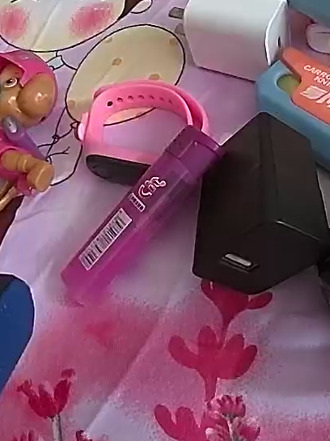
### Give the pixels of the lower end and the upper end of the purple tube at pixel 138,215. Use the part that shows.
70,296 and 207,134

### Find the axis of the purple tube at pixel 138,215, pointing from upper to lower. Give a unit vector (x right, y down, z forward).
[-0.64, 0.76, 0.12]

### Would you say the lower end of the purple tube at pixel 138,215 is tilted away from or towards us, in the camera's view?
Away.

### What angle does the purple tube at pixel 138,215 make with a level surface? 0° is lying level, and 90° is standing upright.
17 deg.

